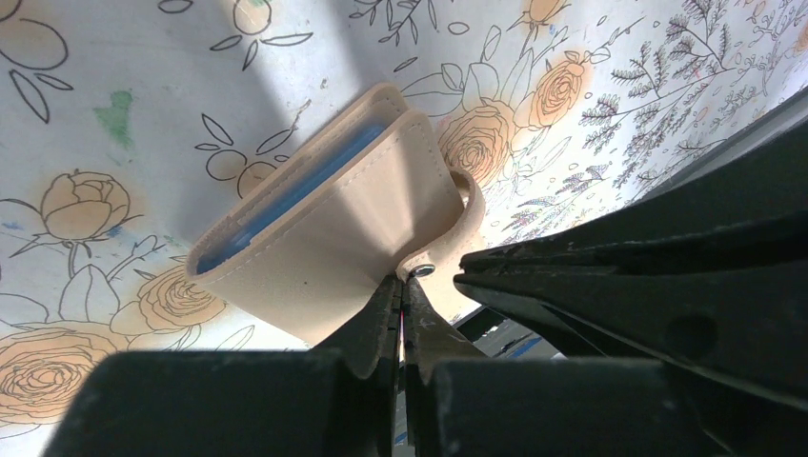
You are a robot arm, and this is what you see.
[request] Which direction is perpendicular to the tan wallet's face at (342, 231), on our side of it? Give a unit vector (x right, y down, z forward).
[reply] [0.51, 0.57, -0.64]
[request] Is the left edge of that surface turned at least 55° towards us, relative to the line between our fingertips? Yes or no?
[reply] no
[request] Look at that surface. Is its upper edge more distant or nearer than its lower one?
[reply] nearer
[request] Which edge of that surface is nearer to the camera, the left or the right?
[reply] left
